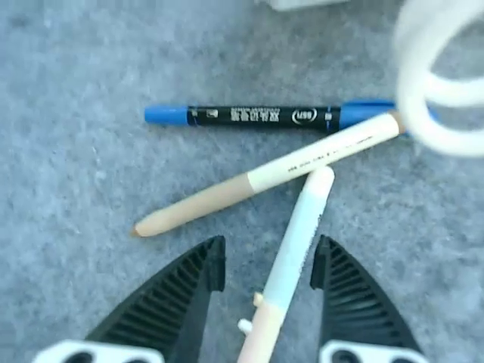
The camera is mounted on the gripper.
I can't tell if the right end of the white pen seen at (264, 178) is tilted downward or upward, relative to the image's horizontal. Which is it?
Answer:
up
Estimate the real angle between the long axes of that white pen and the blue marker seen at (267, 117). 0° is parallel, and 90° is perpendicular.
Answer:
26°
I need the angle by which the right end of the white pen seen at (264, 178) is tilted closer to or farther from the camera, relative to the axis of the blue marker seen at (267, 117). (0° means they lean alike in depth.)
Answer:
farther by 6°
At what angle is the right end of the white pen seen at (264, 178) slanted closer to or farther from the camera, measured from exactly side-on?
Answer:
closer by 10°
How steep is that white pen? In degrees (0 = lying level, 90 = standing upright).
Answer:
3°
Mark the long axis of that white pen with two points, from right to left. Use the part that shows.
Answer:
(400, 120) and (131, 233)
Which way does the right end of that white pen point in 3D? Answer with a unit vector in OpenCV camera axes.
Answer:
[0.90, -0.38, -0.22]
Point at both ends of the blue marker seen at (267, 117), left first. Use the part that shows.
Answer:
(144, 116) and (394, 117)
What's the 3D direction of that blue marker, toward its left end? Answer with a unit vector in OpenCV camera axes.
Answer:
[-0.94, -0.06, 0.32]
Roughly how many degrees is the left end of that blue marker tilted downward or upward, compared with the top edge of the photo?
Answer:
0°
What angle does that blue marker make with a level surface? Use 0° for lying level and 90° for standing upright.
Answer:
2°
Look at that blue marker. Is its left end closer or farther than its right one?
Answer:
farther
